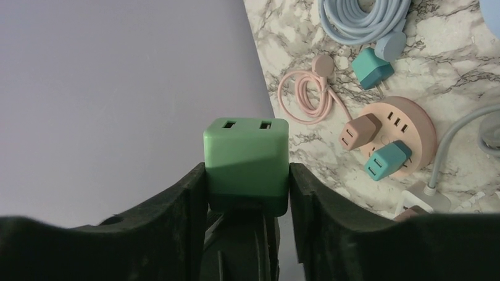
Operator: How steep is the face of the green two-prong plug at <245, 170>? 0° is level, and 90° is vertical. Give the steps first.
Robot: Normal (right, down, forward): x=-0.11, y=0.27, z=-0.96
Up: x=-0.89, y=0.32, z=-0.33
Result: 60°
